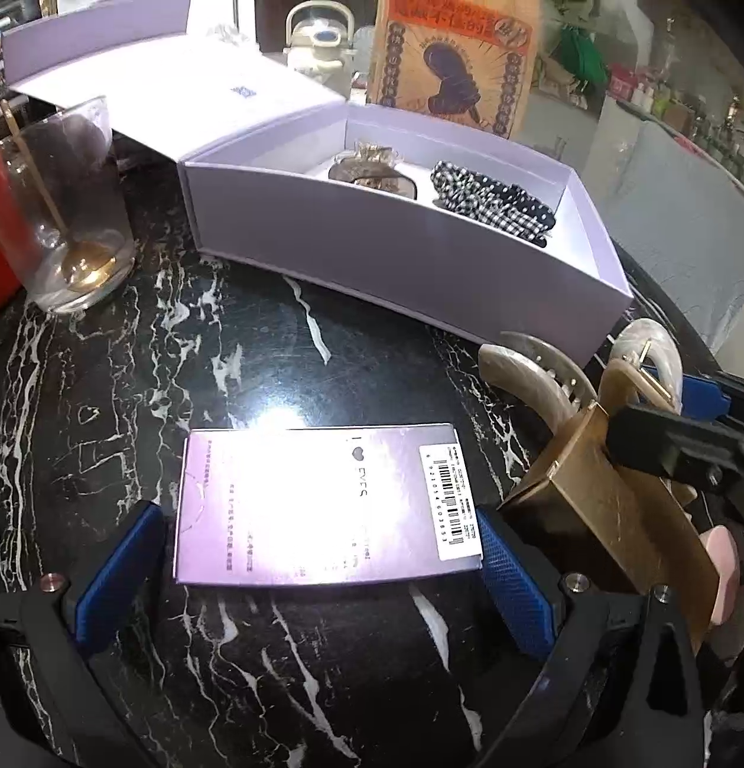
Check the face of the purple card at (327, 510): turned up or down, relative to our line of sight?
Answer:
up
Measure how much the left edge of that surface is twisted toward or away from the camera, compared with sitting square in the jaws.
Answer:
away from the camera by 1 degree
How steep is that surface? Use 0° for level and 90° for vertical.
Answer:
1 degree
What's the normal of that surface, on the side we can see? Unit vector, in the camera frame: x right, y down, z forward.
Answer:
[0.14, -0.57, -0.81]
